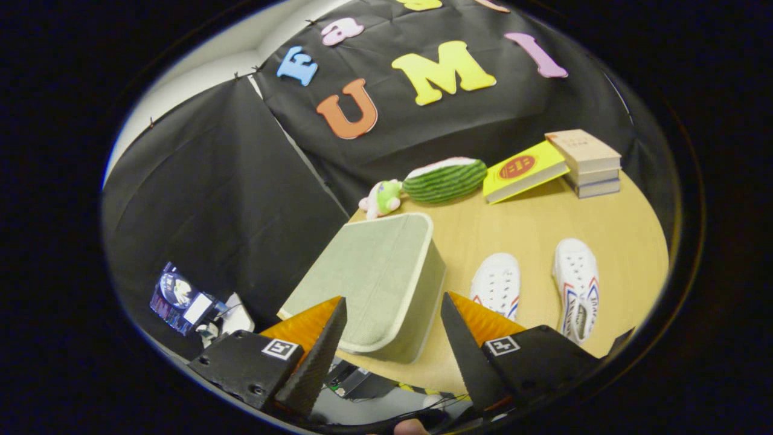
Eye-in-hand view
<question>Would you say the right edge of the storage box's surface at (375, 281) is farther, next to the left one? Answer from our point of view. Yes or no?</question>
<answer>No</answer>
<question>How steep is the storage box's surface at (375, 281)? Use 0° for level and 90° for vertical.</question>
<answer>5°</answer>
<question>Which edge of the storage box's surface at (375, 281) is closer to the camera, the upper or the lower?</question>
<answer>Lower</answer>
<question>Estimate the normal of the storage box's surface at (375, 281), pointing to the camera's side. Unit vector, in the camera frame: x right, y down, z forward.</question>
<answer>(-0.45, -0.73, -0.52)</answer>
